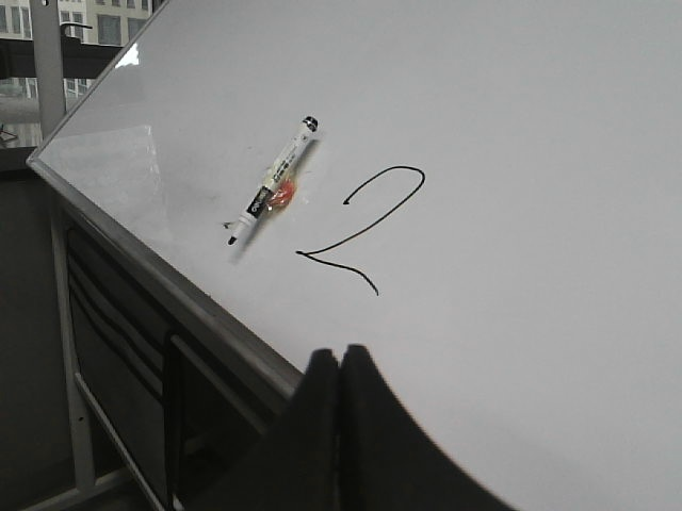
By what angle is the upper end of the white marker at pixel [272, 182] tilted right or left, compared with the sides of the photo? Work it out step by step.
Ends: upper [314, 118]; lower [230, 244]
Result: Right by 34 degrees
